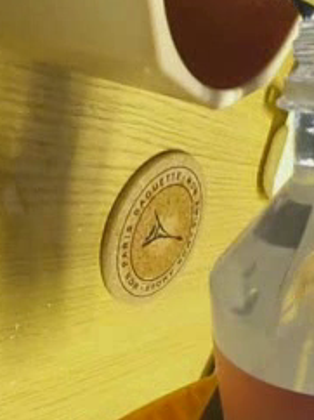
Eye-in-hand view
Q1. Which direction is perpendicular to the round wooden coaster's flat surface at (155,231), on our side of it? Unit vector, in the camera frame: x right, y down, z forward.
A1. x=0.78, y=0.27, z=-0.56

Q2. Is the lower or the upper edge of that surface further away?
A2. The lower edge

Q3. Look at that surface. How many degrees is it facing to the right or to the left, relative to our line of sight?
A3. 55° to the right

